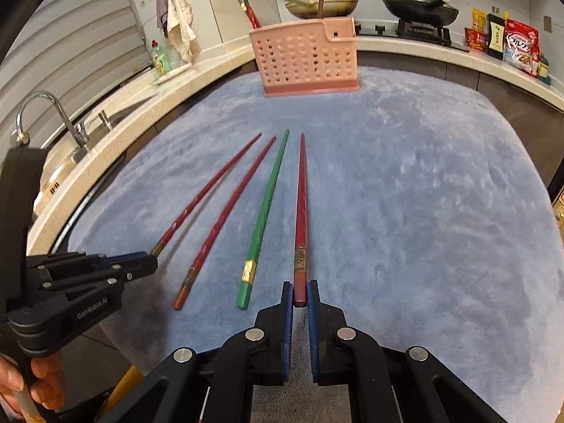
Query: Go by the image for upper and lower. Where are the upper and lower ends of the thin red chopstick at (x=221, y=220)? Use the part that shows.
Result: (x=275, y=136) and (x=176, y=309)
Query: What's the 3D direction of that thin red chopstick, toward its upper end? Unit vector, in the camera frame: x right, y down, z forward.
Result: [0.33, -0.75, 0.57]
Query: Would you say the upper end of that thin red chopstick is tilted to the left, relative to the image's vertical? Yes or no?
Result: No
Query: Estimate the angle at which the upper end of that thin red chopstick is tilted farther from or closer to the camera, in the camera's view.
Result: Farther by 32 deg
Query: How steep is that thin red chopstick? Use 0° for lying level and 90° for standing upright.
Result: 1 deg
